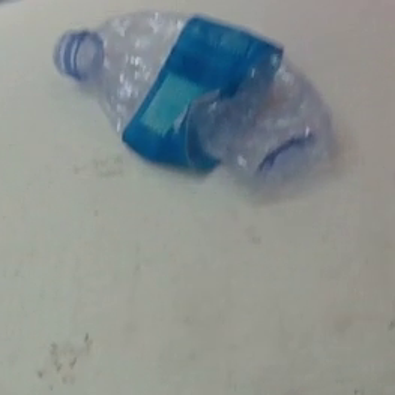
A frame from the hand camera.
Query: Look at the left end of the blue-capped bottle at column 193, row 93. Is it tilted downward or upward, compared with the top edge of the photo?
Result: upward
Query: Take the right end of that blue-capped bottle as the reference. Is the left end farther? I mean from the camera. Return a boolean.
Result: true
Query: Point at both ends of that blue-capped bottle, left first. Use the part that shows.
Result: column 61, row 35 and column 330, row 155
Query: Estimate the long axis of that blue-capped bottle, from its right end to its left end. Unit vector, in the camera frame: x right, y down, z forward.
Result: [-0.72, -0.43, 0.54]
